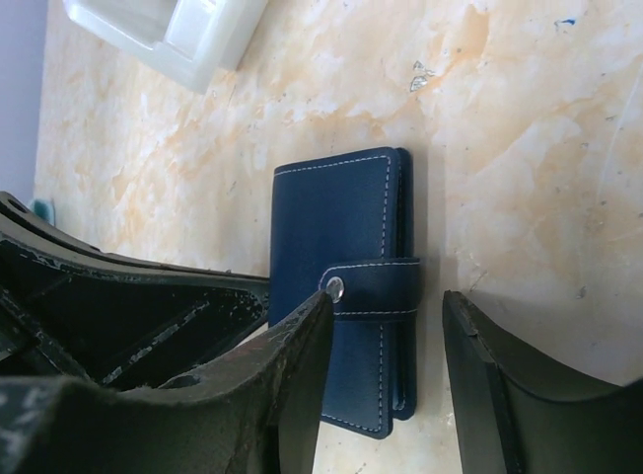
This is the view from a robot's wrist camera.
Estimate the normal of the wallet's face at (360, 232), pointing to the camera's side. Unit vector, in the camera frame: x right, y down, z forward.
x=-0.71, y=-0.10, z=-0.70
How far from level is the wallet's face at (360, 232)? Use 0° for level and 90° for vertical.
4 degrees
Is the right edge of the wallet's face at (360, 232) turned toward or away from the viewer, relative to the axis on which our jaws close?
toward
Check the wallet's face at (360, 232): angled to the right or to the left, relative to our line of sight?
left
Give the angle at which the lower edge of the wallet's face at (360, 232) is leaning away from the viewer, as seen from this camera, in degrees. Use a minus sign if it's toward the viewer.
-8
